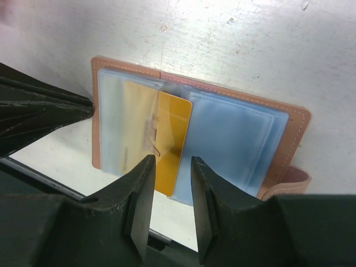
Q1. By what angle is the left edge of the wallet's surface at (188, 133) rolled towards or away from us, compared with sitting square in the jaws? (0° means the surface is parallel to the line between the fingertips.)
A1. 19° away from us

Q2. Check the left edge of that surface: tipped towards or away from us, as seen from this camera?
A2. Away from us

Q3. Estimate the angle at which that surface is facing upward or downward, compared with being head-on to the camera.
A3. 24° downward

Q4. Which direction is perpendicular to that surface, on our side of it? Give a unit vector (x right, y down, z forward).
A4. [-0.32, 0.38, -0.87]

